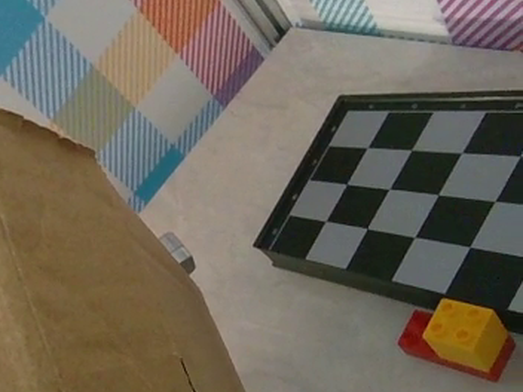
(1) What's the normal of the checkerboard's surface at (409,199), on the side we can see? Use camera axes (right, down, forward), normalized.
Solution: x=-0.48, y=-0.54, z=-0.69
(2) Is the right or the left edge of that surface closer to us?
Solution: right
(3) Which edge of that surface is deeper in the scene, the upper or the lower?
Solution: upper
